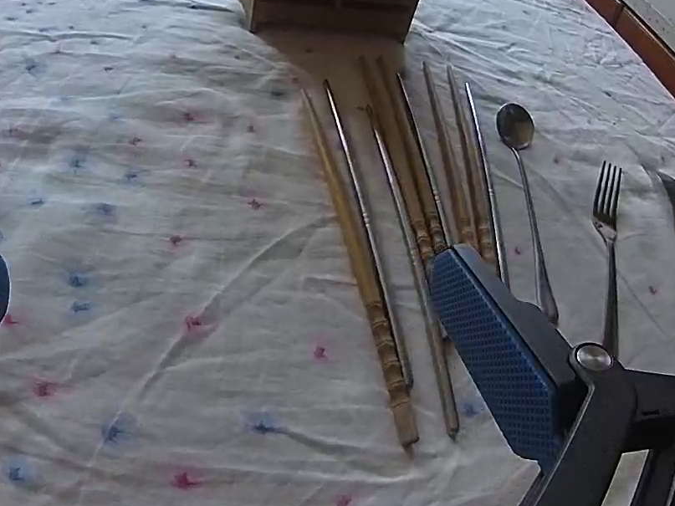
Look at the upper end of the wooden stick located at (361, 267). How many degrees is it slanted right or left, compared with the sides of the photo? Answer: Left by 17°.
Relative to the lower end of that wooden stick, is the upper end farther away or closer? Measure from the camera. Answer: Farther away.
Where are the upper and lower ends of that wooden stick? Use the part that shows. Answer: (302, 89) and (411, 444)
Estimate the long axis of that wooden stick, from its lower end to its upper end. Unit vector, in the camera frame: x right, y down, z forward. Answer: x=-0.24, y=-0.81, z=0.53
